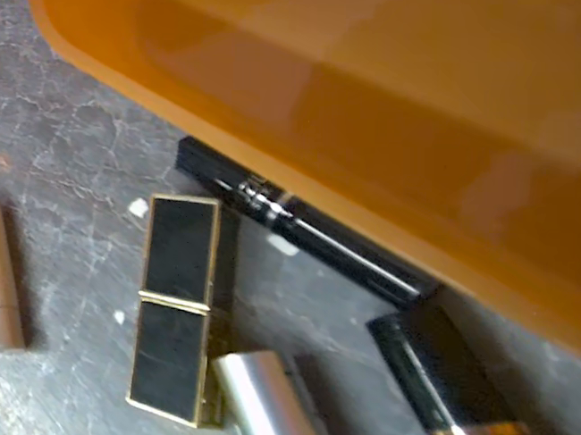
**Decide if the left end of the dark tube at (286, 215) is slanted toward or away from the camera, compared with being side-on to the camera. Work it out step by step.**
Ends: left (175, 147); right (426, 299)
Axis, right to left (right, down, forward): [-0.78, -0.56, 0.29]
Result: away

